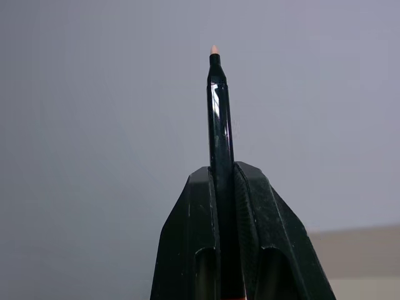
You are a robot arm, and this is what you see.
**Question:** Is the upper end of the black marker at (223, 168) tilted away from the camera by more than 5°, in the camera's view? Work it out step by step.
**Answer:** Ends: upper (212, 46); lower (234, 299)
Axis, lower to upper (right, down, forward): (-0.04, -0.91, 0.42)
Result: Yes.

